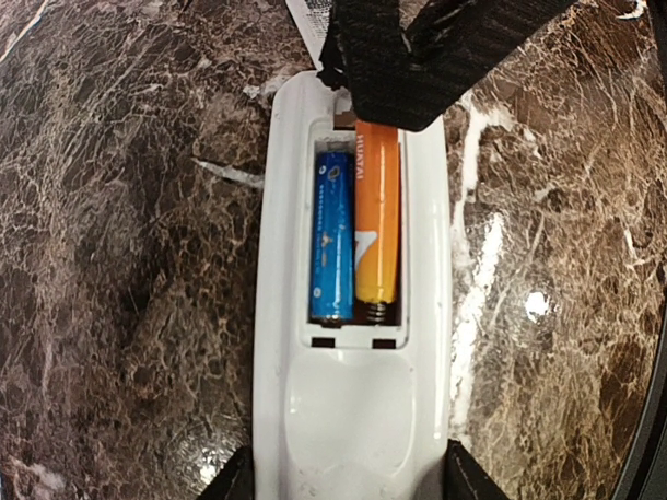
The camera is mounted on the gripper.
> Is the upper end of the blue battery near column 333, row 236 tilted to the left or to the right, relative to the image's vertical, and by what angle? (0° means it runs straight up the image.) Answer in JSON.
{"direction": "right", "degrees": 1}
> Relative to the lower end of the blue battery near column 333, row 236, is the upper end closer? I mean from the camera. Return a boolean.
false
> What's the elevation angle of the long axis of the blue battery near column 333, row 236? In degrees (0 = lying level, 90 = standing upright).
0°
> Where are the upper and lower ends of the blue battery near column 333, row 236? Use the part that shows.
column 334, row 152 and column 332, row 320
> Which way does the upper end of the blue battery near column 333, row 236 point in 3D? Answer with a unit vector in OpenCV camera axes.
[0.02, -0.97, 0.22]
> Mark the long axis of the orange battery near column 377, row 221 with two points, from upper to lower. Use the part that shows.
column 374, row 120 and column 377, row 322
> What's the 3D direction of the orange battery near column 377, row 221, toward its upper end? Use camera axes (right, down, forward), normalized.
[-0.01, -1.00, -0.02]
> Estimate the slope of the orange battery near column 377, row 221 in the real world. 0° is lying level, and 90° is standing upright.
14°
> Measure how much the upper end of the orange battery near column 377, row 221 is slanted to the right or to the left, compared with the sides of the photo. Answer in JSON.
{"direction": "left", "degrees": 1}
